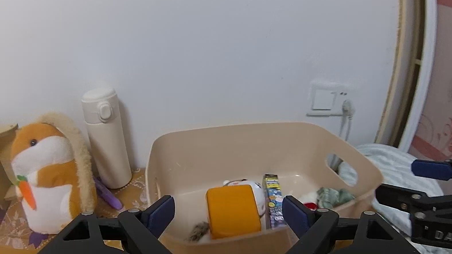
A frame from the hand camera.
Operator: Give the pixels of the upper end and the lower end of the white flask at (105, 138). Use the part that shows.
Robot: (97, 88) and (118, 187)
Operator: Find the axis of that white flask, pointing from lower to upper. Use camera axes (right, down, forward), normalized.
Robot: (0.06, -0.90, -0.43)
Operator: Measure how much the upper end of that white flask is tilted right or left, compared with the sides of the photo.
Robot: 12° left.
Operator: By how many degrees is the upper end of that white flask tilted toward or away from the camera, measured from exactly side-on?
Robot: 27° toward the camera.
